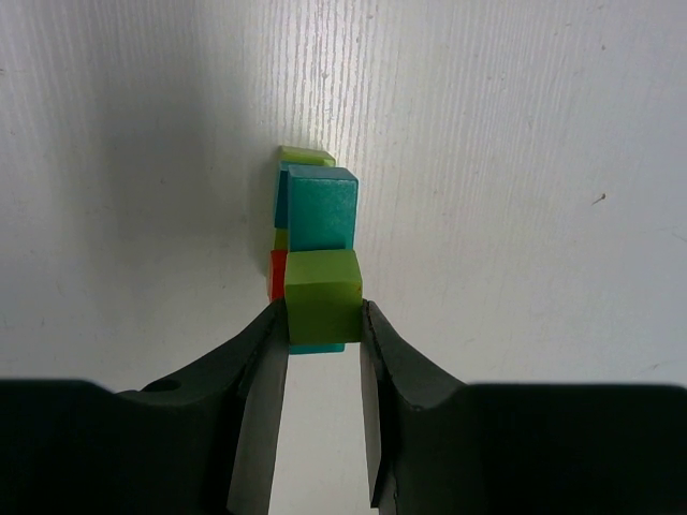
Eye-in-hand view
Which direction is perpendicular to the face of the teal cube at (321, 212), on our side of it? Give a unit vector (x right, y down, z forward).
x=0.17, y=0.36, z=-0.92
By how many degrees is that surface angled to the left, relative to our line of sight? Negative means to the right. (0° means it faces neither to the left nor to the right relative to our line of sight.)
-7
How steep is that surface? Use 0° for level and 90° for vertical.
3°.
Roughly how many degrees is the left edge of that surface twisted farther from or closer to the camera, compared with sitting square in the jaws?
Closer to the camera by 10°.
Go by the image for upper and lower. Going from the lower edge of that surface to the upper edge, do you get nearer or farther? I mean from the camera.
Nearer.
